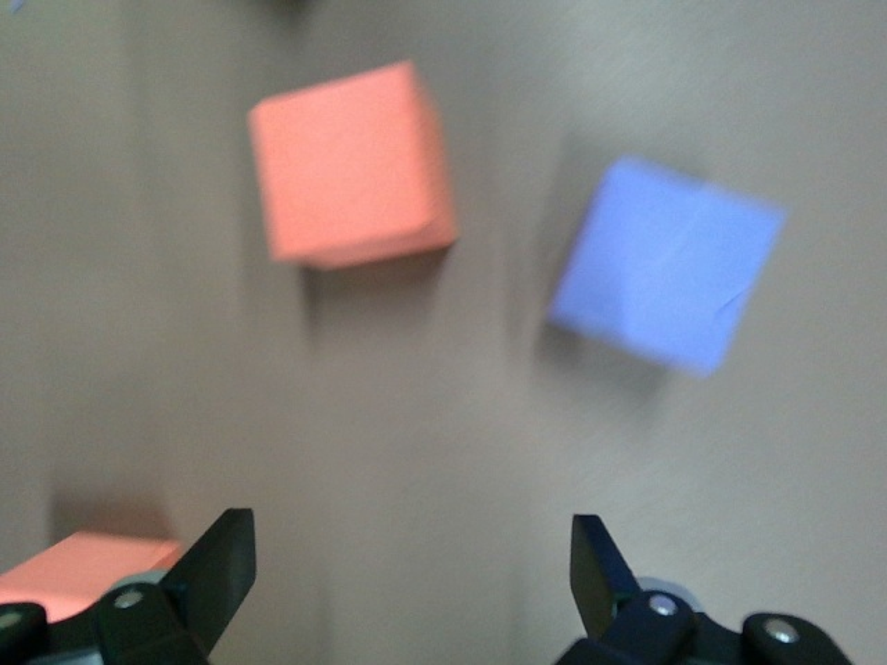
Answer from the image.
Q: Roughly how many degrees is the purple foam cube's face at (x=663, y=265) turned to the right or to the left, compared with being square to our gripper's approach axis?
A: left by 8°
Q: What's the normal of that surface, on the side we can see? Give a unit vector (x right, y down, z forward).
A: (-0.14, 0.05, -0.99)
